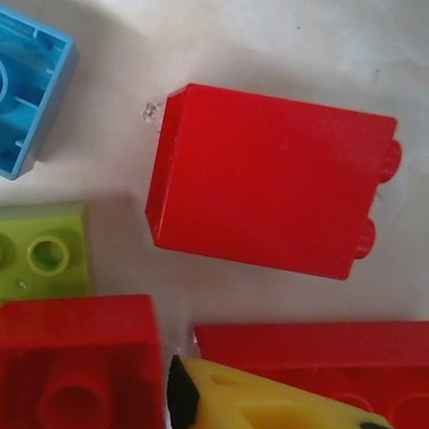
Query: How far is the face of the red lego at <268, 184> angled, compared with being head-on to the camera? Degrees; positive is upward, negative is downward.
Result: -8
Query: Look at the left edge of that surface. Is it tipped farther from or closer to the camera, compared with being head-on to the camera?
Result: Closer.
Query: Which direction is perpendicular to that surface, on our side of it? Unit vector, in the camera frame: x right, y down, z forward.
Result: x=0.21, y=0.19, z=-0.96
